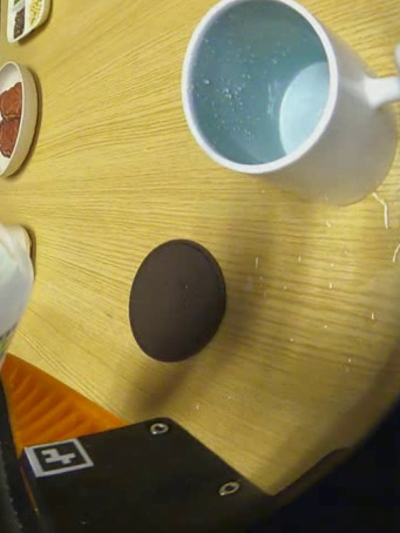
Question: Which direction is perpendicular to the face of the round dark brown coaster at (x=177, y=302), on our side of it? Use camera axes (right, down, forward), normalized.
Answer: (-0.51, -0.04, -0.86)

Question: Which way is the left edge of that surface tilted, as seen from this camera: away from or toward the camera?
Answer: away

